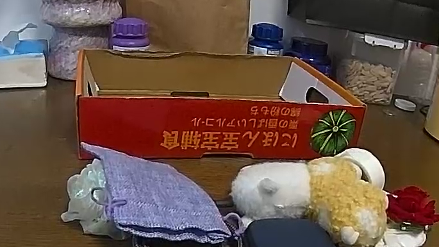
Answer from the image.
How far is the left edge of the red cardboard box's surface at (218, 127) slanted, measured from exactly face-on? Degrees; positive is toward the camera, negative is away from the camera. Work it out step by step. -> Normal (right, down, forward): [0.24, 0.41, -0.88]
Result: 15
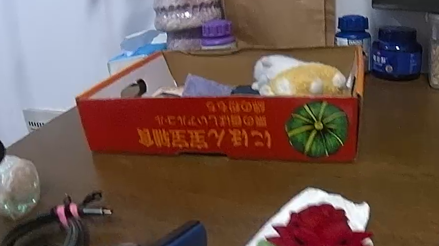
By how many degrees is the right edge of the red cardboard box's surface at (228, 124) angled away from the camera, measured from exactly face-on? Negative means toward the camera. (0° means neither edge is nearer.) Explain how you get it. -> Normal (right, down, forward): [-0.33, 0.46, -0.83]
Result: -20
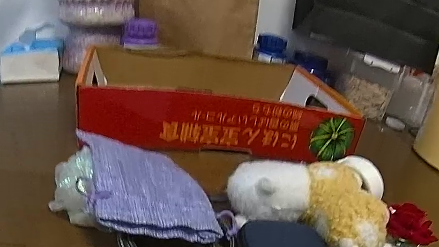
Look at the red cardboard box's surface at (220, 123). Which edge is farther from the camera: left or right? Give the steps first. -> Normal (right, down, forward): [0.20, 0.43, -0.88]
Result: Right.
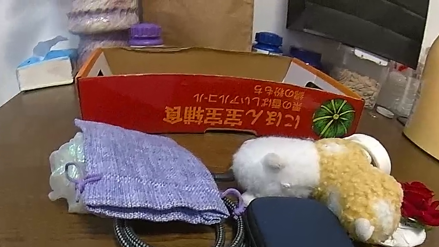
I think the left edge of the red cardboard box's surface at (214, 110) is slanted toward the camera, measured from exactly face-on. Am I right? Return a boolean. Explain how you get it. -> Normal (right, down, forward): [0.20, 0.43, -0.88]
Result: True
